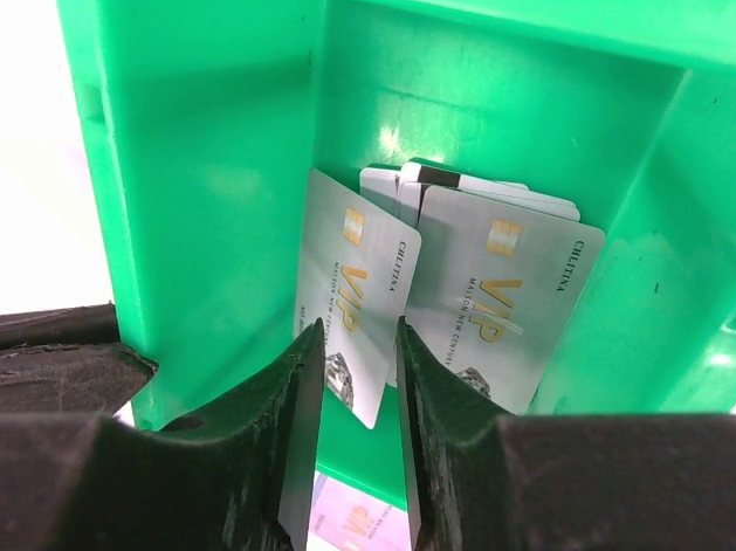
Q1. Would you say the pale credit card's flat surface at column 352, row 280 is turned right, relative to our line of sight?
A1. nope

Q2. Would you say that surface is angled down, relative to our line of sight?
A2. yep

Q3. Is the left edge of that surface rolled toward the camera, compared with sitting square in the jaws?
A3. nope

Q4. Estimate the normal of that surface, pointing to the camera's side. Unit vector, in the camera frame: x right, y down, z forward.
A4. x=-0.65, y=0.27, z=-0.71

